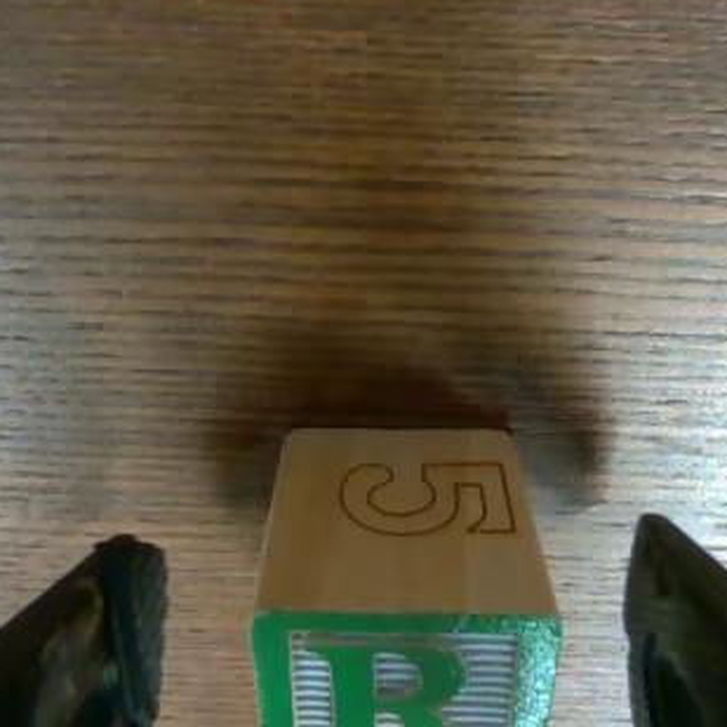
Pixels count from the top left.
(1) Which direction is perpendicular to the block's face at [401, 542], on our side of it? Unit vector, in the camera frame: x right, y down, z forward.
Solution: [-0.02, -0.83, -0.56]
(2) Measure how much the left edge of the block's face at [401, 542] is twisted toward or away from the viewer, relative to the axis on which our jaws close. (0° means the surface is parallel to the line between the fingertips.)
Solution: 1 degree away
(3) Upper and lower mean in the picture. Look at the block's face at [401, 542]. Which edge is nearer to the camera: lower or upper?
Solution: Lower
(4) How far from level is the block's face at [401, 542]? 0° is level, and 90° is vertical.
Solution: 86 degrees
